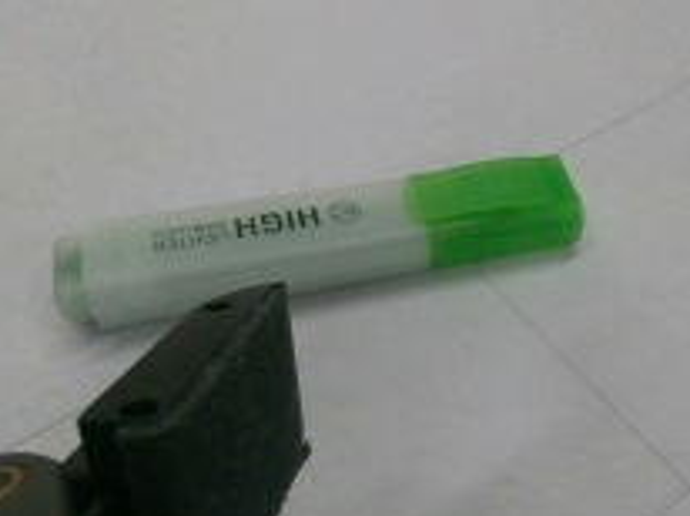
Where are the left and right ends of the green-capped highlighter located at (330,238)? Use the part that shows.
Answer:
(51,283) and (580,200)
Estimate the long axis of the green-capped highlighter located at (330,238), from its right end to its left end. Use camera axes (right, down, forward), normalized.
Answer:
x=-0.98, y=0.18, z=-0.06
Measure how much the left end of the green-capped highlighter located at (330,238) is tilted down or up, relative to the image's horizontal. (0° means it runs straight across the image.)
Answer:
down by 9 degrees
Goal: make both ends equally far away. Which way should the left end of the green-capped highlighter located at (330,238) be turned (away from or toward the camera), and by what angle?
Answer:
turn it away from the camera by 3 degrees
